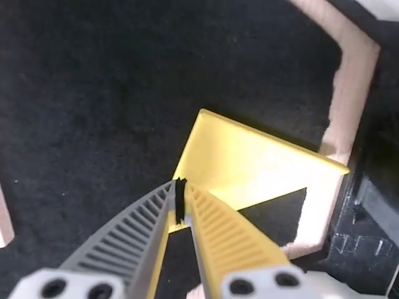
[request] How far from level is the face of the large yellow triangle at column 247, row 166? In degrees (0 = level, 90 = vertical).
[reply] 2°
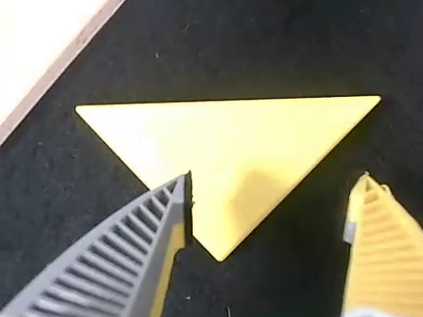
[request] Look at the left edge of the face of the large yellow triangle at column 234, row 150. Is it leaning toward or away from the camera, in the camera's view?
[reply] away
